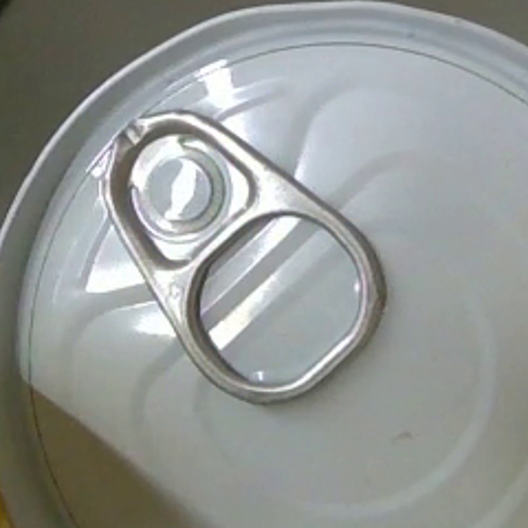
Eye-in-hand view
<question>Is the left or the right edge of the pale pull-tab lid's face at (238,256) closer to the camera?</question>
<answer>The right edge.</answer>
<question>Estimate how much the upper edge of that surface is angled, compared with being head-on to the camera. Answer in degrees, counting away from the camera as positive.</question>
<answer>3</answer>
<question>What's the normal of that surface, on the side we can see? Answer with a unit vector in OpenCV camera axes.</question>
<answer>(-0.27, -0.05, -0.96)</answer>
